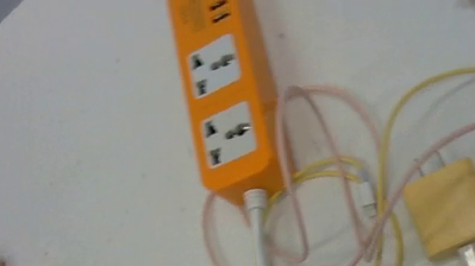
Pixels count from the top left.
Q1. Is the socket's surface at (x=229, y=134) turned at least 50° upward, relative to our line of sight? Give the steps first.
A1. Normal (right, down, forward): (-0.48, -0.37, -0.79)
Result: no

